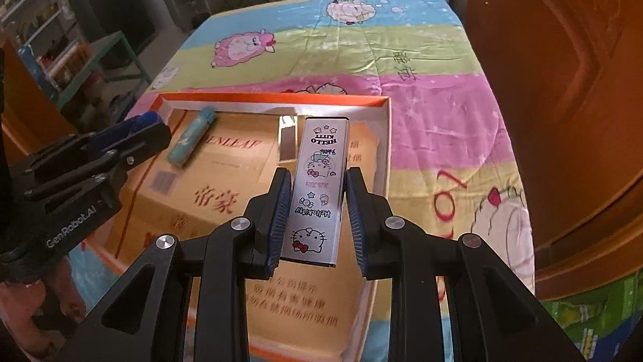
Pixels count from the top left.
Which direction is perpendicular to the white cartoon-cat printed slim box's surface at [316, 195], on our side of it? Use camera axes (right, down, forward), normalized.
(-0.07, -0.37, -0.92)

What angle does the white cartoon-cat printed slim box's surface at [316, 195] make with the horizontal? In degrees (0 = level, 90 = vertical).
5 deg

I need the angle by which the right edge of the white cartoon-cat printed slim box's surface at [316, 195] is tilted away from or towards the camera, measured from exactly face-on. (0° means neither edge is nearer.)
5 deg towards

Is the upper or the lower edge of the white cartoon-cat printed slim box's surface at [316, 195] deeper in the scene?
upper

